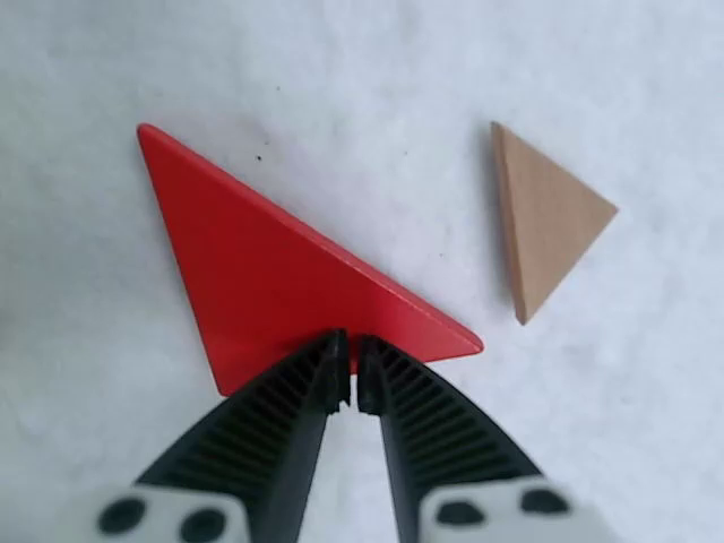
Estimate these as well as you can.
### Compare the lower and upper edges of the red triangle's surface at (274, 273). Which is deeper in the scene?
lower

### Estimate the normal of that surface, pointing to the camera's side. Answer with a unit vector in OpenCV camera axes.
x=-0.06, y=0.31, z=-0.95

